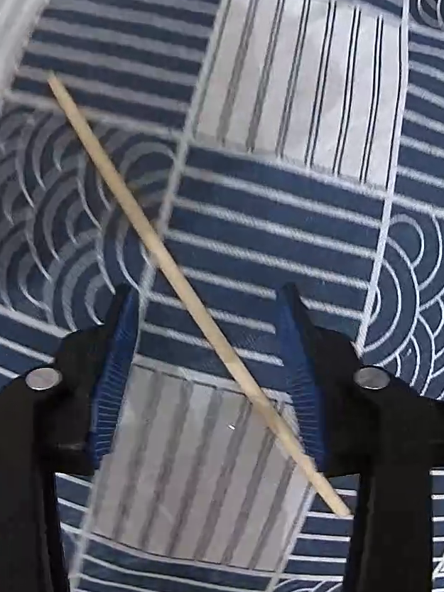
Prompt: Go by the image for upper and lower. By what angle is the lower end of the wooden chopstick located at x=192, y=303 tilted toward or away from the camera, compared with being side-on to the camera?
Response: away from the camera by 3°

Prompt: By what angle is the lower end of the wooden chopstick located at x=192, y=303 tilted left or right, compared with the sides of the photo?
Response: right by 34°

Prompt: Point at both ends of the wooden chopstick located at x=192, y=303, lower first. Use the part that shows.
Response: x=347, y=518 and x=50, y=74

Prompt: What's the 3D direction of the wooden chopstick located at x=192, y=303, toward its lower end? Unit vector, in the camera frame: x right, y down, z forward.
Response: [0.55, 0.83, 0.06]

